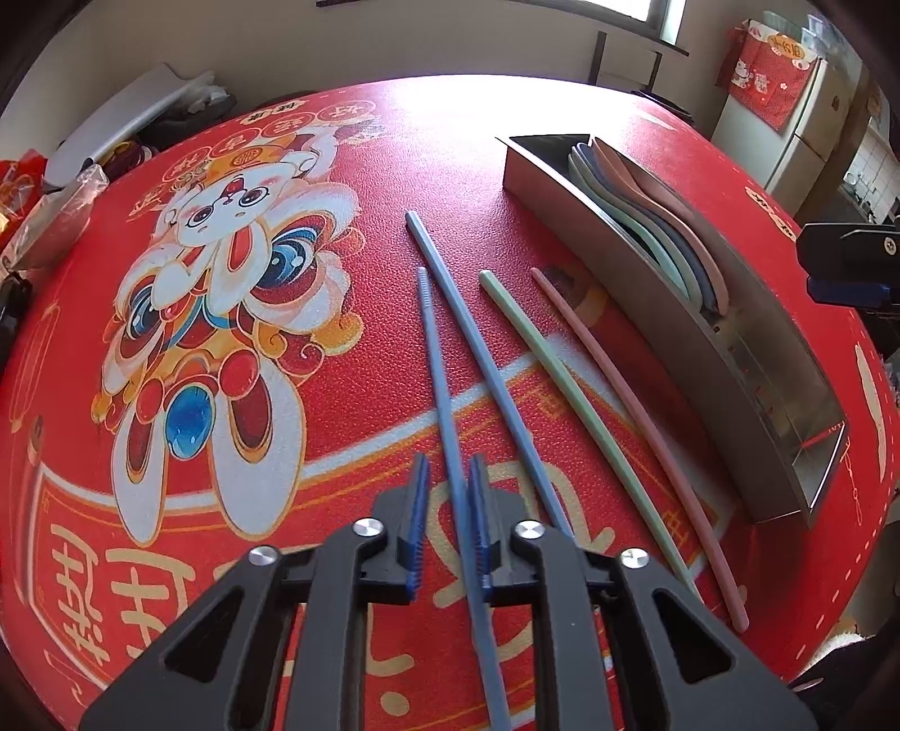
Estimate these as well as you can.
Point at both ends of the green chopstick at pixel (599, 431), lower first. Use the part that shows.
(695, 600) and (481, 271)

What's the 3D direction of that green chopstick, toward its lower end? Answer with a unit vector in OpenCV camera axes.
x=0.48, y=0.78, z=-0.41

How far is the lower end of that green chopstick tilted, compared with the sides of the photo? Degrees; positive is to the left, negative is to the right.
-33

